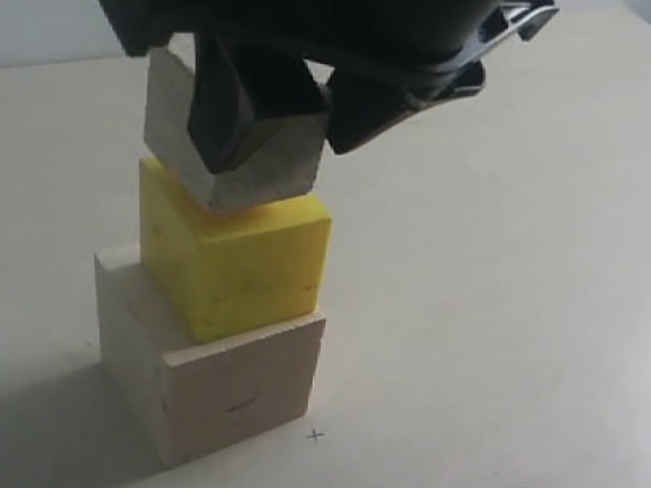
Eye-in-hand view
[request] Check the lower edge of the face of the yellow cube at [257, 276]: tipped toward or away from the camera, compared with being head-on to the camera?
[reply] away from the camera
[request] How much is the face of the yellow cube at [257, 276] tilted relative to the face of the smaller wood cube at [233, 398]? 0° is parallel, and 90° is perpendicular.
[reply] 3 degrees
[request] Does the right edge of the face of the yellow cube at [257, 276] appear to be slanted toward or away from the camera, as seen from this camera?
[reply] away from the camera
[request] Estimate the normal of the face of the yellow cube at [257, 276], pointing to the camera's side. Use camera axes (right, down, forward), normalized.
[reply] (0.47, 0.61, -0.64)
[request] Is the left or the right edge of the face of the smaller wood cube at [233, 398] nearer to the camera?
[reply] the left edge
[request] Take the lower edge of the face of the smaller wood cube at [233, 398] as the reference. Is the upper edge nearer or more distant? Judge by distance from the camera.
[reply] nearer
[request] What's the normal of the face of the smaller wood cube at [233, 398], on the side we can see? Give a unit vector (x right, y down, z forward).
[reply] (0.51, 0.61, -0.61)
